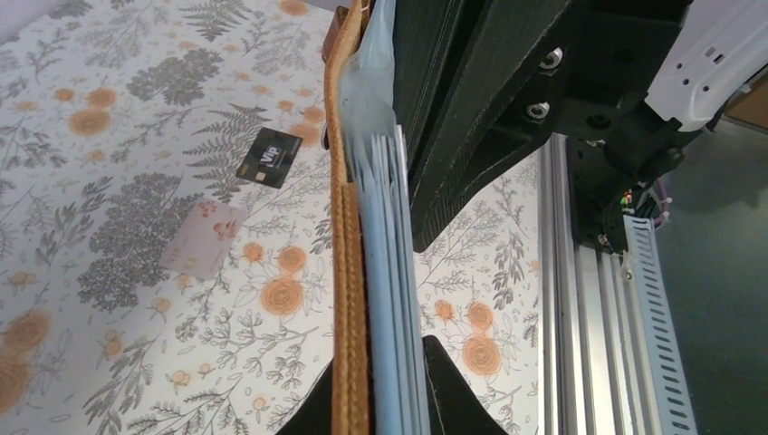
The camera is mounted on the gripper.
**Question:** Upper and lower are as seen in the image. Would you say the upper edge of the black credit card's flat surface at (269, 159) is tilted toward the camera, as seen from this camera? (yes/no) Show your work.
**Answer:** Normal (right, down, forward): (0.20, -0.54, -0.82)
Result: No

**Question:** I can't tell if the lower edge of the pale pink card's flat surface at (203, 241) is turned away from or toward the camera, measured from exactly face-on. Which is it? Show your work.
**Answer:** Normal (right, down, forward): (0.20, -0.54, -0.81)
Result: Toward the camera

